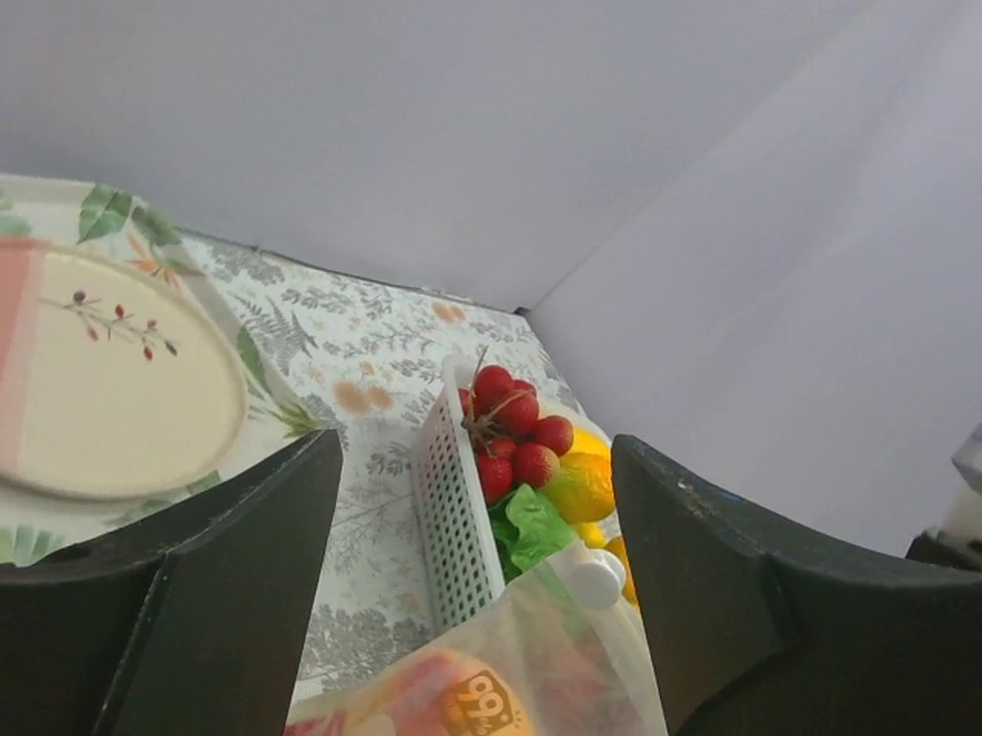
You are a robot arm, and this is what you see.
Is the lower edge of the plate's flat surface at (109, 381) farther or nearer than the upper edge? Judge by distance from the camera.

nearer

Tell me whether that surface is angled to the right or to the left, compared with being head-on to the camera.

to the right

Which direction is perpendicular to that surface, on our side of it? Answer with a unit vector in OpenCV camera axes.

[0.69, -0.61, -0.40]

